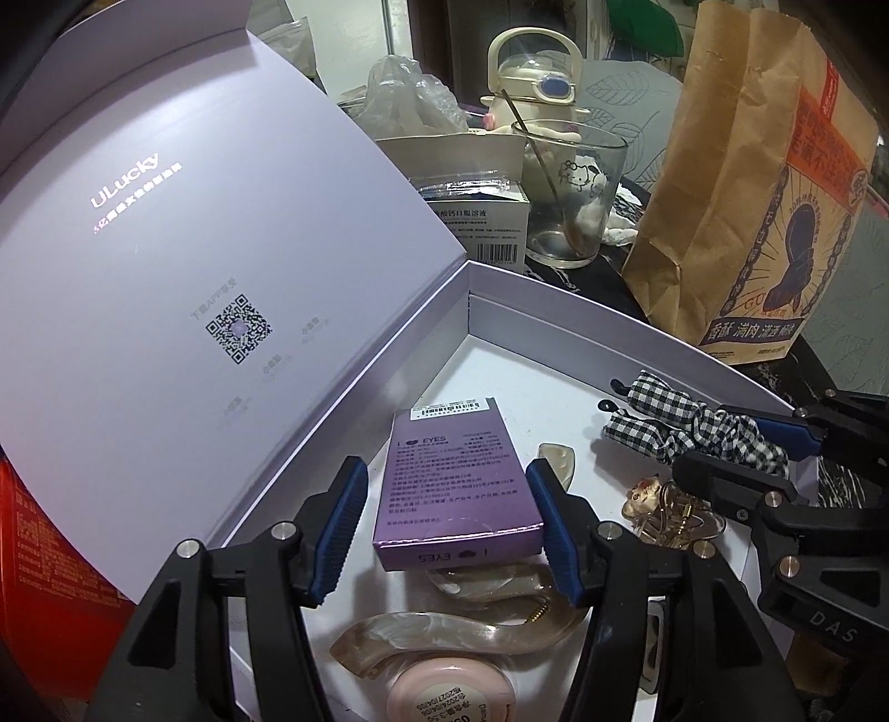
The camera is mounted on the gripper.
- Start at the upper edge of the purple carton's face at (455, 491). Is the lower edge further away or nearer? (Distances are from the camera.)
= nearer
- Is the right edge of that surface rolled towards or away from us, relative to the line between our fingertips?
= towards us
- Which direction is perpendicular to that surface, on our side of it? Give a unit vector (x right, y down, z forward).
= (-0.13, -0.92, -0.38)
